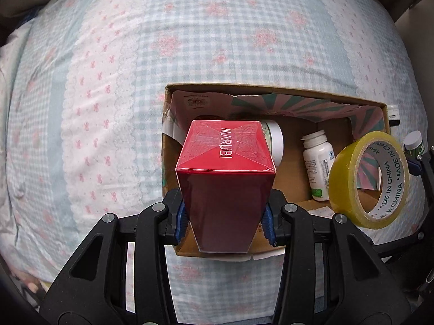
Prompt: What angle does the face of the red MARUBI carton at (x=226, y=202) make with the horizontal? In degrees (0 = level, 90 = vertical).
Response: 35 degrees.

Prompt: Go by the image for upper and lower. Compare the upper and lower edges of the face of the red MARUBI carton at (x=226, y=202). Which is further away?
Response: Lower.

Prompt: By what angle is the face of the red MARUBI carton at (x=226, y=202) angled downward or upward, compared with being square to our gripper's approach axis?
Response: 14 degrees down.

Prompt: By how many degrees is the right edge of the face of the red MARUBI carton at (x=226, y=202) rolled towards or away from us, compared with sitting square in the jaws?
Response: 0 degrees.

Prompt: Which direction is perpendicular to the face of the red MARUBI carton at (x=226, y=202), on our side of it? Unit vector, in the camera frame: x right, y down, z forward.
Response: [-0.03, 0.64, -0.76]

